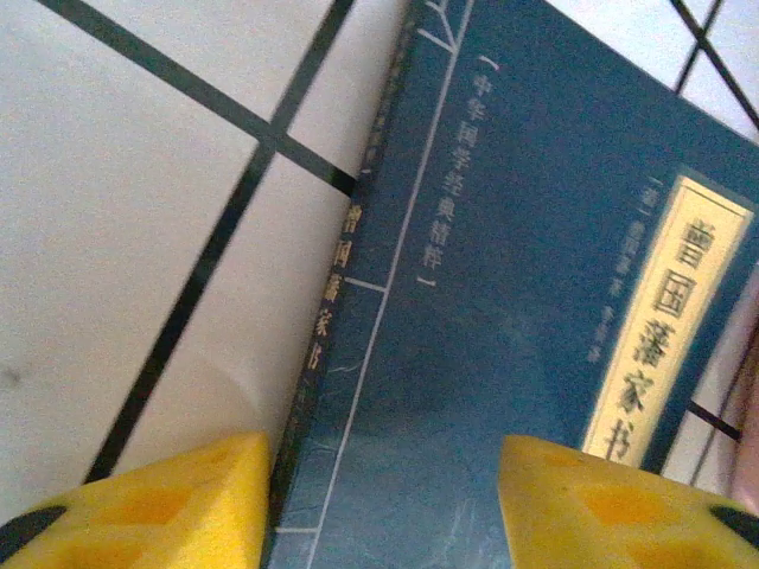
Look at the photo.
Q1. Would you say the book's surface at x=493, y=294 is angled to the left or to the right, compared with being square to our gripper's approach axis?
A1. right

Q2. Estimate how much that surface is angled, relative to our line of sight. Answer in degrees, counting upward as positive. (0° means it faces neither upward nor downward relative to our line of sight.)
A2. -12

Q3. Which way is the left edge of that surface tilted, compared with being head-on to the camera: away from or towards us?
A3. towards

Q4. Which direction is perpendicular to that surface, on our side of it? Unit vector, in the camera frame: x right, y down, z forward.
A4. [0.42, 0.14, -0.90]

